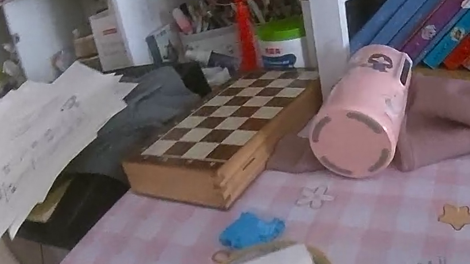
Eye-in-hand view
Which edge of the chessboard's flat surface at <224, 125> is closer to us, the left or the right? Right
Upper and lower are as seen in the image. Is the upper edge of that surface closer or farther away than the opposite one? Farther away
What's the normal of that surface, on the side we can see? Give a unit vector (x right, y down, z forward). x=-0.22, y=-0.88, z=-0.42
